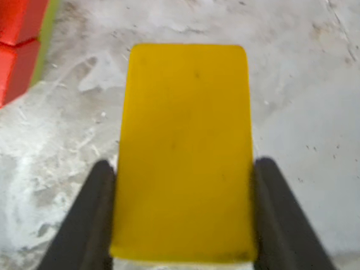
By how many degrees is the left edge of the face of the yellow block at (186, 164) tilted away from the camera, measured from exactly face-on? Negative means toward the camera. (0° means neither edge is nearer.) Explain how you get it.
Normal (right, down, forward): (-0.01, -0.26, -0.96)
Result: 0
